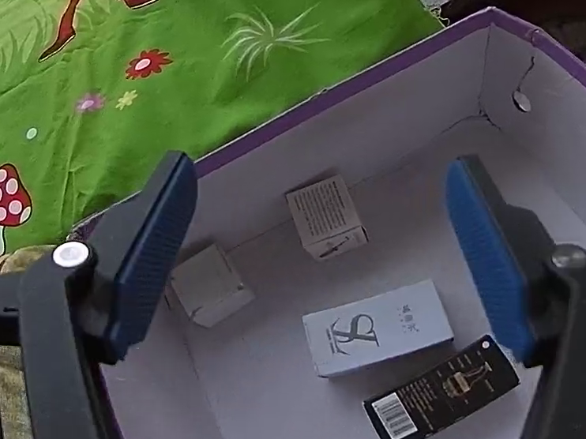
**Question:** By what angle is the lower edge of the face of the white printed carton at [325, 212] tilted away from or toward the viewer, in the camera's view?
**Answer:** Toward the viewer by 21 degrees

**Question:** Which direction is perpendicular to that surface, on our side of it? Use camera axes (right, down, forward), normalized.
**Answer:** x=-0.20, y=-0.34, z=-0.92

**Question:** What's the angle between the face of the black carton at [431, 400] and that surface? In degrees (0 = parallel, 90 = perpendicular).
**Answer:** 3 degrees

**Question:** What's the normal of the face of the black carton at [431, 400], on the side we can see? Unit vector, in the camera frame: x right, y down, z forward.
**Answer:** x=-0.24, y=-0.36, z=-0.90

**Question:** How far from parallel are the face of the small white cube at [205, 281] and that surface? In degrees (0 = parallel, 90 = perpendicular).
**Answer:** 4 degrees

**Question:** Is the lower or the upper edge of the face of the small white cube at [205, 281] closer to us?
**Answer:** The lower edge

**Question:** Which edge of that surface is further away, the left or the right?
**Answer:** The left edge

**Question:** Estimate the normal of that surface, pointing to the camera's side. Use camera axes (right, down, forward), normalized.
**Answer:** x=-0.18, y=-0.34, z=-0.92

